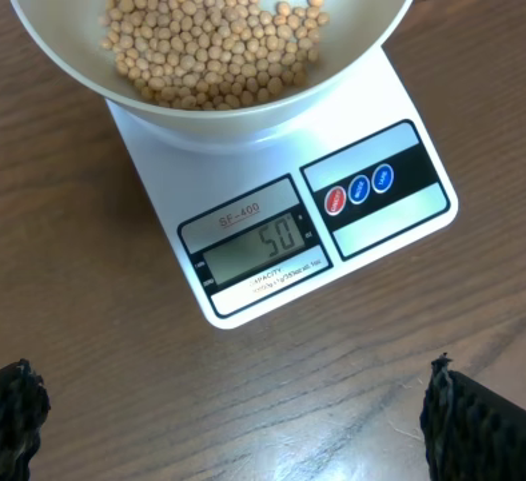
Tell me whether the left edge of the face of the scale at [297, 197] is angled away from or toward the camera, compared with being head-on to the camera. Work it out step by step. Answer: Normal (right, down, forward): (0.09, -0.05, -1.00)
Result: toward
